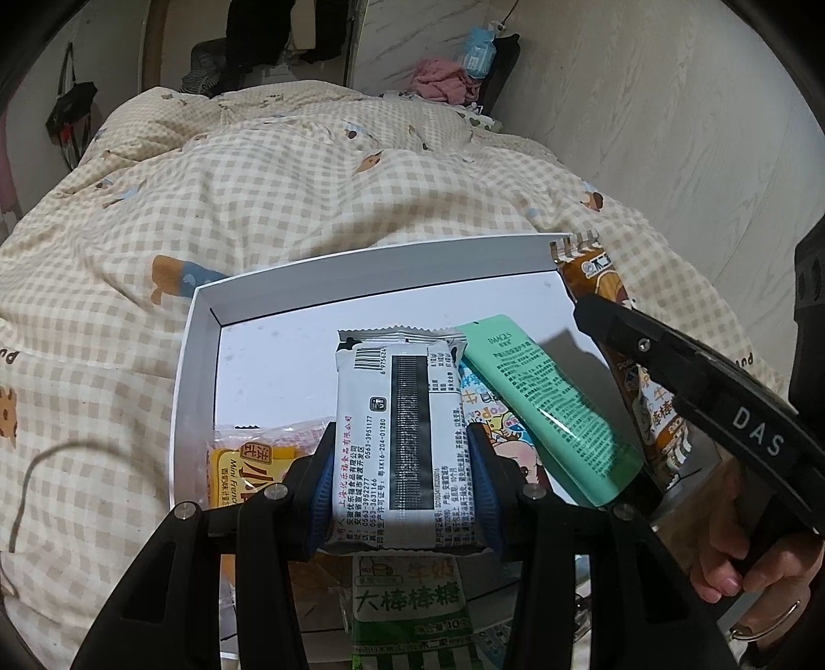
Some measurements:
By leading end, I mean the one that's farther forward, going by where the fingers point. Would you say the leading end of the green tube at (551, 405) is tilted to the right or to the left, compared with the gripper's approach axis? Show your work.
Ends: upper (469, 315); lower (625, 499)
Axis, lower to upper (right, down, forward): [-0.46, -0.62, 0.63]
Fingers: [-0.04, -0.21, 0.98]
Result: left
